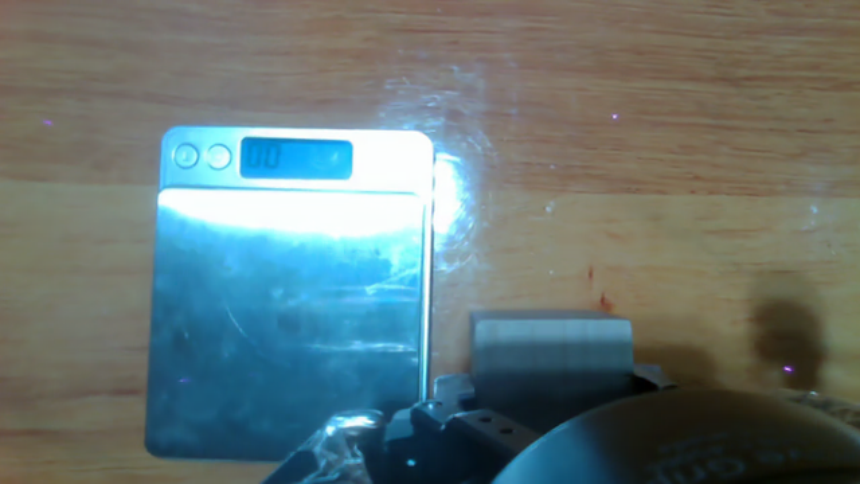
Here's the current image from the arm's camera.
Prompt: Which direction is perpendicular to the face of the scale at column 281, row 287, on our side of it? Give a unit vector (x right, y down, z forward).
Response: [-0.03, -0.08, -1.00]

